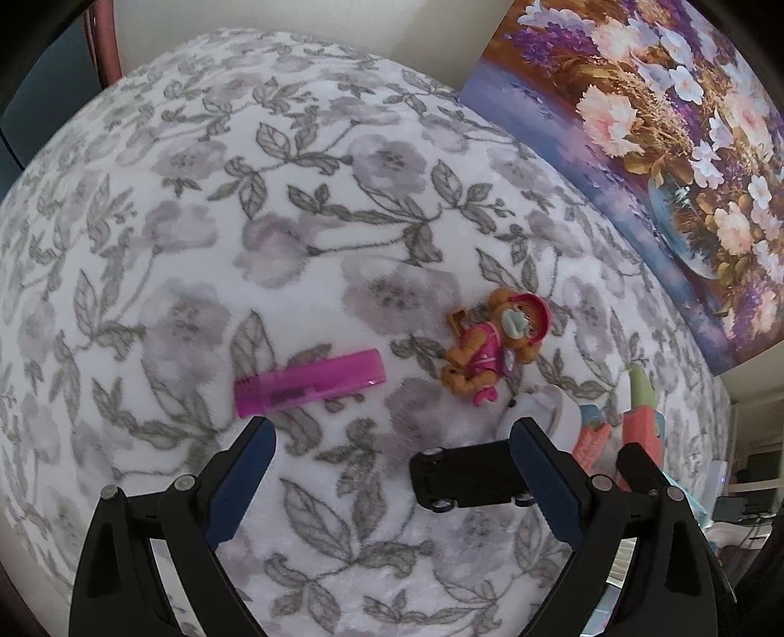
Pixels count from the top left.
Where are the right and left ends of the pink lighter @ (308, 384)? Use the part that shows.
(383, 366) and (234, 401)
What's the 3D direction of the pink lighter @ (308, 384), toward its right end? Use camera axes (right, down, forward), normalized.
x=0.93, y=-0.19, z=0.32
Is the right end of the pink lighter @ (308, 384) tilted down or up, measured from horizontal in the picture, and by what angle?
13° up
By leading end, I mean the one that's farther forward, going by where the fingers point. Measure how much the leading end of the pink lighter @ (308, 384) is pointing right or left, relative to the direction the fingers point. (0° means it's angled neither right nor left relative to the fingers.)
70° right
